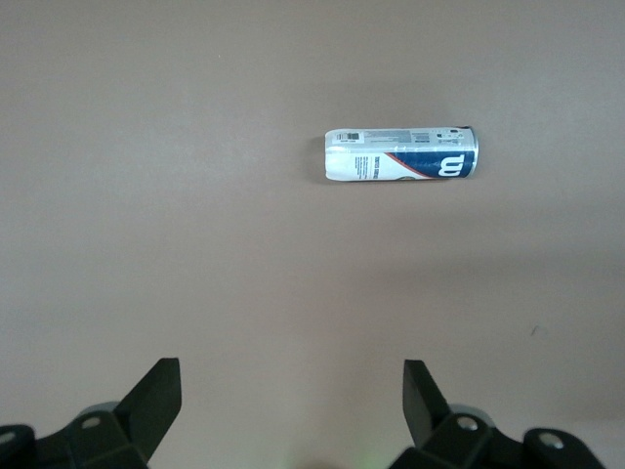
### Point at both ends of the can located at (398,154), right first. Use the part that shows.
(478,152) and (325,157)

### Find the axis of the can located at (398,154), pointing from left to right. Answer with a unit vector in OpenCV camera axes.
(1.00, -0.03, -0.07)

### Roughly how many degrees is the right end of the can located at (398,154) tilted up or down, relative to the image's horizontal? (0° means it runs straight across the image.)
2° up

